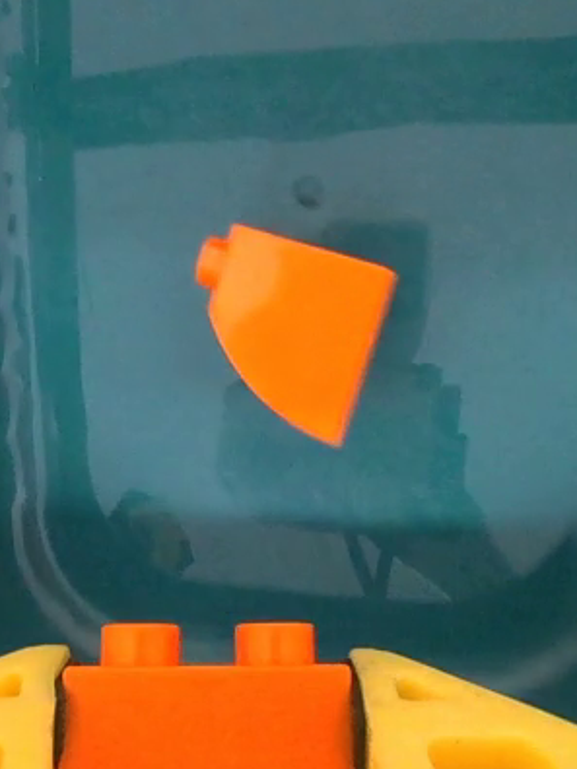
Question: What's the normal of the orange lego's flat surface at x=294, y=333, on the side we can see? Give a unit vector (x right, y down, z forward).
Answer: x=-0.08, y=0.13, z=-0.99

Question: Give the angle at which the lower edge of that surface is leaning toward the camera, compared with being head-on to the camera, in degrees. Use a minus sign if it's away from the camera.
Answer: -4

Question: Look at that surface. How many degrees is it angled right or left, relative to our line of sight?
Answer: 4° left

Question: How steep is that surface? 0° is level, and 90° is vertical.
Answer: 1°

